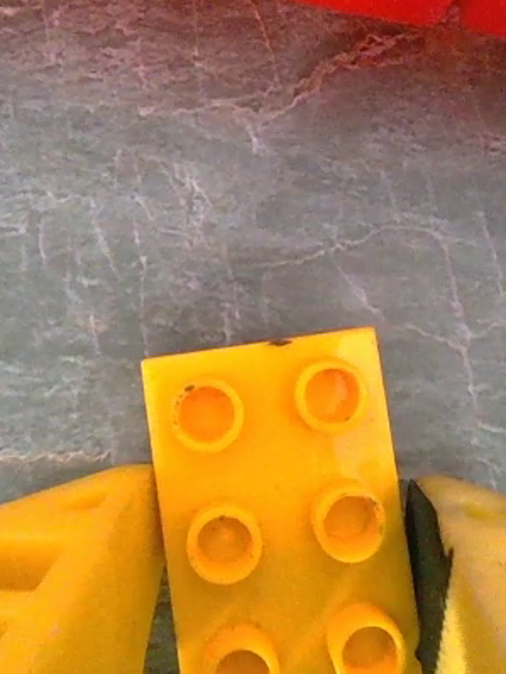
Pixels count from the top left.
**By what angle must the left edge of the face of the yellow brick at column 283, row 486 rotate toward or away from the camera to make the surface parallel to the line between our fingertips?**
Turn it 2° away from the camera

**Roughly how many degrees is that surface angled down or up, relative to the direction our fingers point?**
30° up

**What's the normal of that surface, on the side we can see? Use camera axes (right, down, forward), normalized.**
x=-0.01, y=0.02, z=-1.00

